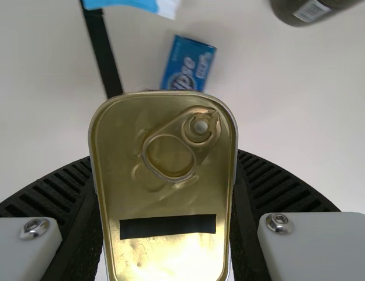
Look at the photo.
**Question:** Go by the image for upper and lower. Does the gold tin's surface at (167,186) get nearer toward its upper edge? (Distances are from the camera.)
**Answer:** yes

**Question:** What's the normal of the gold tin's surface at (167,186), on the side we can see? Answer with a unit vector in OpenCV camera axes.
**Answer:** [0.05, 0.20, -0.98]

